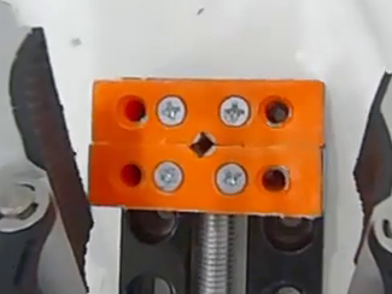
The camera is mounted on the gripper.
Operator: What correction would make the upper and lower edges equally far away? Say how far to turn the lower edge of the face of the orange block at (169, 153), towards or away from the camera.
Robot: Turn it towards the camera by 3 degrees
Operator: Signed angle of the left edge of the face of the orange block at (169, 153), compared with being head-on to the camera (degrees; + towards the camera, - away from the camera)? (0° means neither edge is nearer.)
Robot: -9
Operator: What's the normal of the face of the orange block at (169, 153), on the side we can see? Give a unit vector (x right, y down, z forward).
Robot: (-0.12, 0.03, -0.99)
